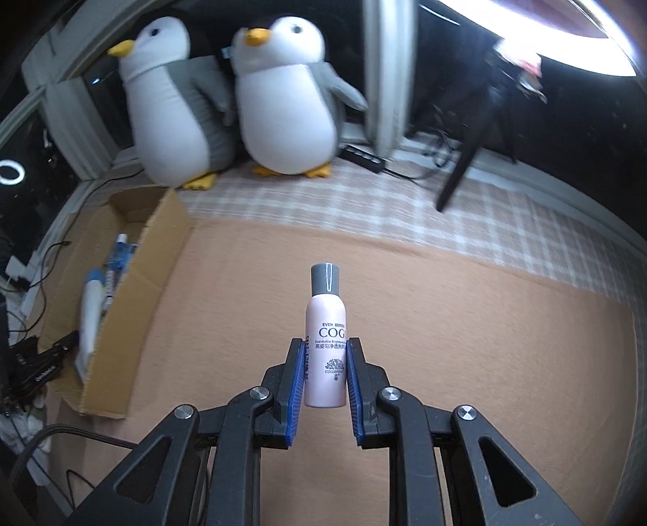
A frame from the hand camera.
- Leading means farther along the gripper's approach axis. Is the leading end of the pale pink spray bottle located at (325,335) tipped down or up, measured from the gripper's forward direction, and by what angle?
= 54 degrees up
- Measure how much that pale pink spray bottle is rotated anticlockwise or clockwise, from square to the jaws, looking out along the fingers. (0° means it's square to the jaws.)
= 1 degree clockwise
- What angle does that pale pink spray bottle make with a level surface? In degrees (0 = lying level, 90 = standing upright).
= 7 degrees
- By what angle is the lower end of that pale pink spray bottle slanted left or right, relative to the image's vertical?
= 1 degree left
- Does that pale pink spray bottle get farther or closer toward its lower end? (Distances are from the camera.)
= Closer
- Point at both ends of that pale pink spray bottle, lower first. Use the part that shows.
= (324,408) and (326,262)
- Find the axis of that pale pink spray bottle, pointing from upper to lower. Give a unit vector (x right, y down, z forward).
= [-0.02, 0.91, -0.42]
